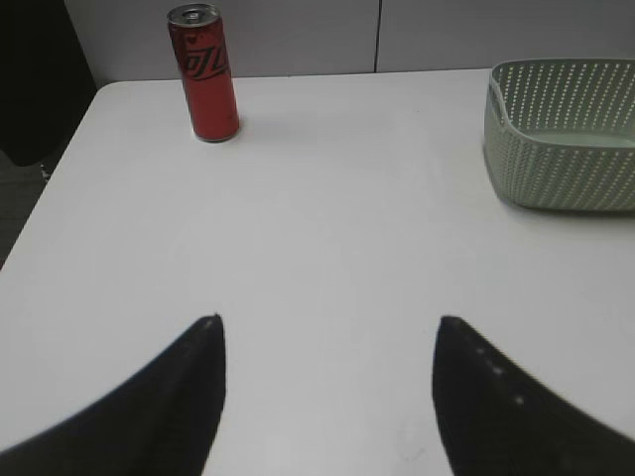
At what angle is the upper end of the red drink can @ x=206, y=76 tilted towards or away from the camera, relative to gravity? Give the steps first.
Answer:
Ends: upper x=191, y=4; lower x=219, y=142
Axis, lower to upper (right, down, forward): [-0.01, -0.64, -0.76]
Up: [-0.01, -0.67, -0.74]
Result: towards by 2 degrees
